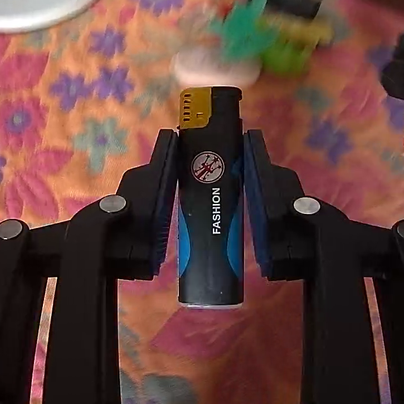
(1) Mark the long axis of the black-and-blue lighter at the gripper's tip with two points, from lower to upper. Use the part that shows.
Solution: (211, 308) and (214, 86)
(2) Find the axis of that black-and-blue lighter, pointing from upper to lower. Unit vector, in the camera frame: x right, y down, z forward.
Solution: (-0.02, 0.99, -0.16)
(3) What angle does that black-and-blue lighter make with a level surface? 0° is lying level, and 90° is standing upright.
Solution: 12°
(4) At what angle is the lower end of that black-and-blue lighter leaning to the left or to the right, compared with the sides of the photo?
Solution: 1° left
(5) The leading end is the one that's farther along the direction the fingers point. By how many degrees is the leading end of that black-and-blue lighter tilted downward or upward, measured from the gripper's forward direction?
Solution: 40° up
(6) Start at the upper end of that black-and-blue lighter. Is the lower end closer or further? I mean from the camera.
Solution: Closer
